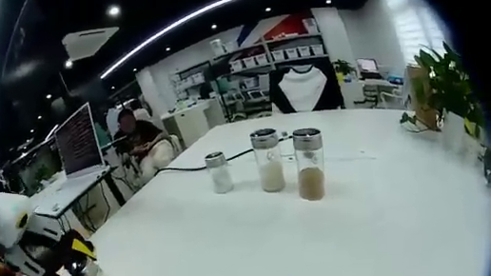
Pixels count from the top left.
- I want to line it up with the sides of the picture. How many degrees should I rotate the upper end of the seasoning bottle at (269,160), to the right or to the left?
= turn it right by 13 deg
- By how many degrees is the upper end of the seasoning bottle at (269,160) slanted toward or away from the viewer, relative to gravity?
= away by 1 deg
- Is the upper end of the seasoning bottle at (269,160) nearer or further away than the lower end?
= nearer
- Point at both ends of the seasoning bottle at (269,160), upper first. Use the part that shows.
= (261,129) and (275,191)
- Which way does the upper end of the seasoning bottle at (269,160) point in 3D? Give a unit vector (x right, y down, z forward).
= x=-0.26, y=-0.93, z=-0.25
